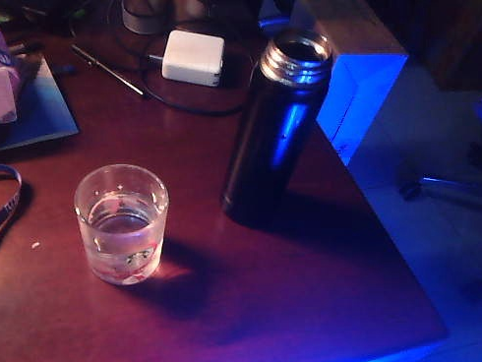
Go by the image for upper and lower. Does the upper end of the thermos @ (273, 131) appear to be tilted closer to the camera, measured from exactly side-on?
yes
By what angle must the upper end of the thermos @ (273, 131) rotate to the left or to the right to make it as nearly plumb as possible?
turn it right by 2°
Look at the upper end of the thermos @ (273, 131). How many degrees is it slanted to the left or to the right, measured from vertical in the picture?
right by 17°
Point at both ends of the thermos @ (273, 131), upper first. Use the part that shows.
(305, 25) and (244, 224)
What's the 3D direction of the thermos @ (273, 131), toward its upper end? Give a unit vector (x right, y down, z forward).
[0.17, -0.68, -0.71]
